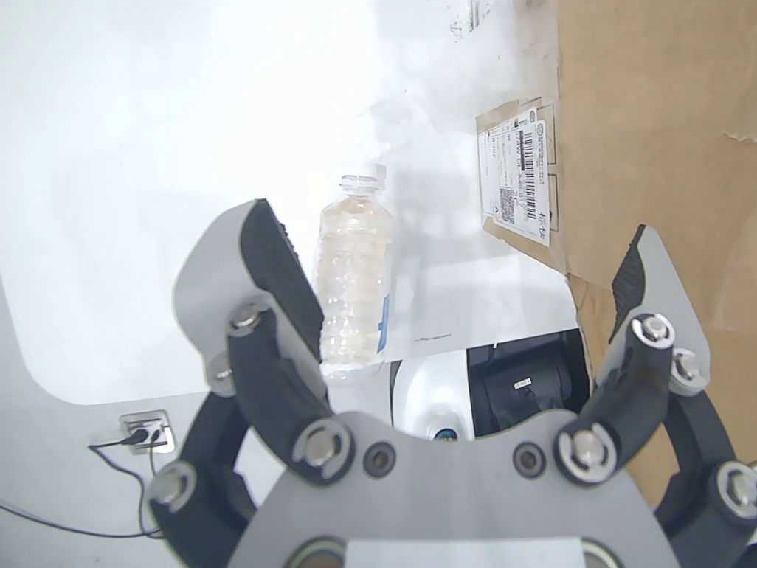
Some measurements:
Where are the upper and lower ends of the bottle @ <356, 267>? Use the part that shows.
<359, 162> and <354, 381>

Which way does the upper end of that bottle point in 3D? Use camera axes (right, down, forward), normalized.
(0.00, -0.99, -0.13)

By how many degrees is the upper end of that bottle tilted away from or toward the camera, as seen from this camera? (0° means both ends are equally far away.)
5° toward

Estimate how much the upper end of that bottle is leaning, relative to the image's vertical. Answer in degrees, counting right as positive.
1

